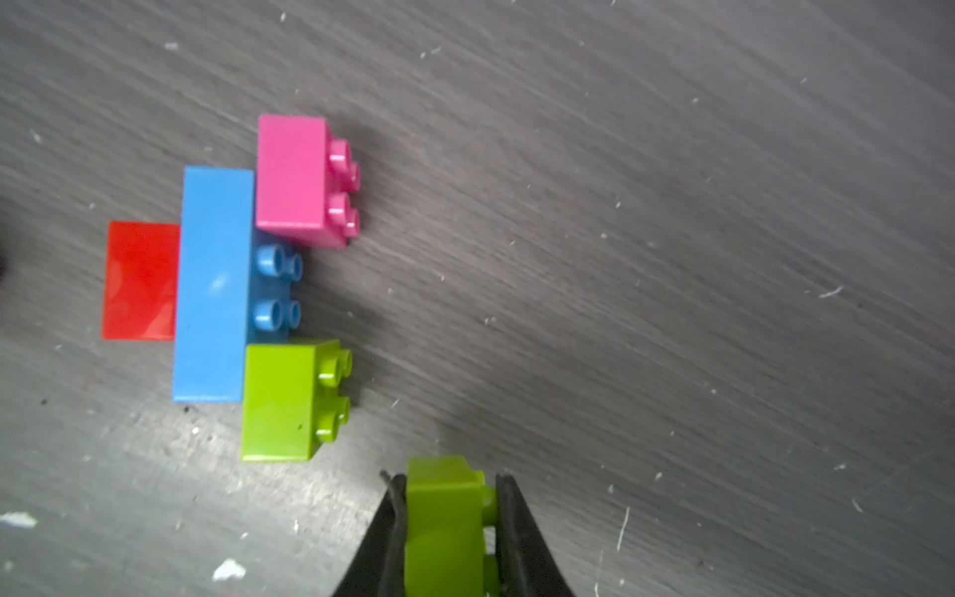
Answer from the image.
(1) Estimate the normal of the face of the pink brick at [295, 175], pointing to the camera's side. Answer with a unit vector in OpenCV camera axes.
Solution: (0.13, -0.06, -0.99)
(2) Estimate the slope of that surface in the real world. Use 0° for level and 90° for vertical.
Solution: 1 degree.
